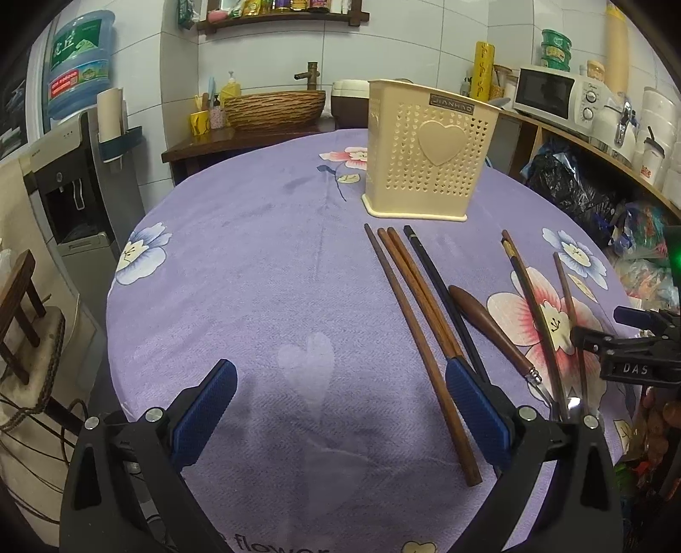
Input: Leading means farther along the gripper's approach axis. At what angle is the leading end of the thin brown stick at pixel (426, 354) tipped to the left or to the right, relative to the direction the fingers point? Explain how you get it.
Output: Ends: upper (365, 224); lower (475, 485)
Axis, lower to upper (right, down, forward): (-0.18, -0.66, 0.73)
Fingers: (-0.01, -0.23, 0.97)
Result: left by 12 deg
